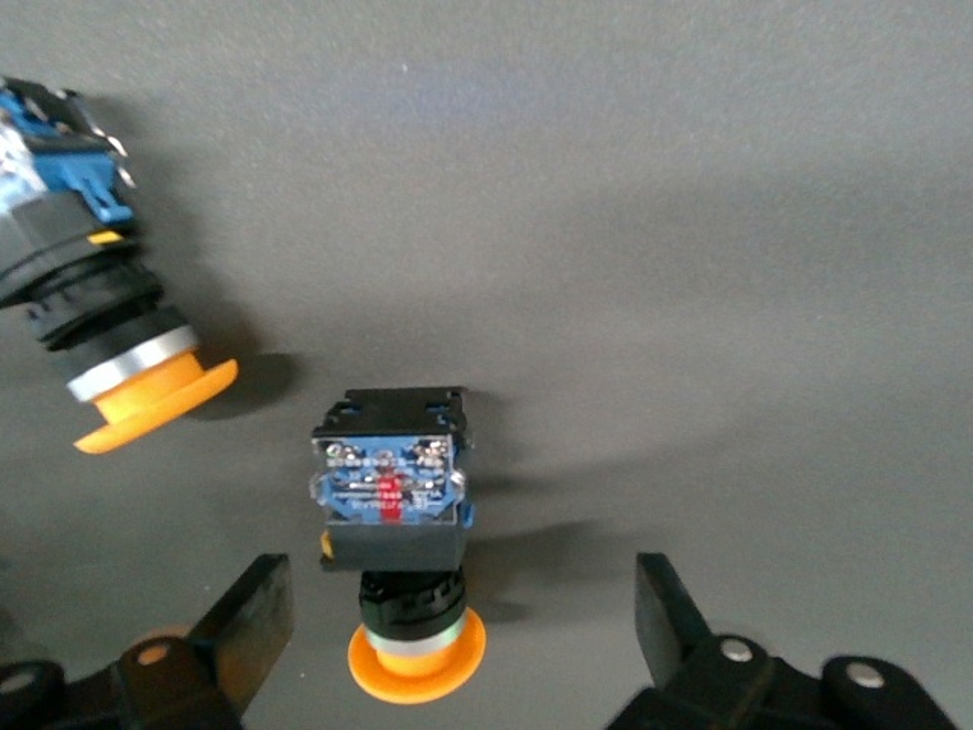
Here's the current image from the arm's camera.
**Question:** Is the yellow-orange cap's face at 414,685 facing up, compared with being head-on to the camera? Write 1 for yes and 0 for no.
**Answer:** 1

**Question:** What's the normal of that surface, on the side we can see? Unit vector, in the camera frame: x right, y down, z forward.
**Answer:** x=-0.04, y=-0.87, z=-0.50

